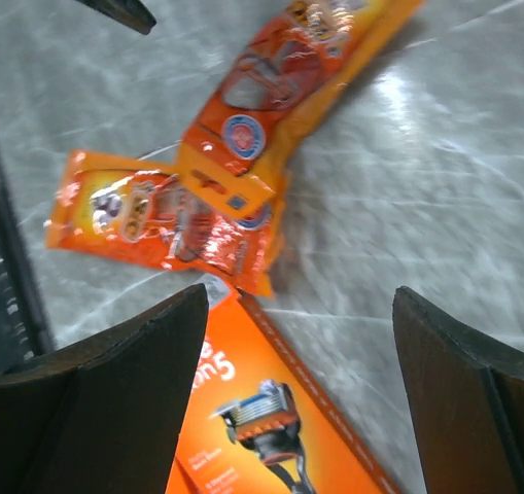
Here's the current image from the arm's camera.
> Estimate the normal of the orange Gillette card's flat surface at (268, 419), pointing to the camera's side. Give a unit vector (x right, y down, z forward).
(-0.32, 0.05, -0.94)
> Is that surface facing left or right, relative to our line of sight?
Left
